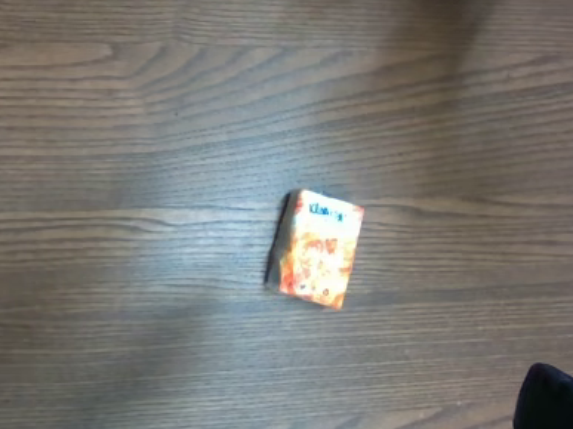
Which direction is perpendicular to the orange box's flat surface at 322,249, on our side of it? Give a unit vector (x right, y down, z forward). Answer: x=0.32, y=-0.09, z=-0.95
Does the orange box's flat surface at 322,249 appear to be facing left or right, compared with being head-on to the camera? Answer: right
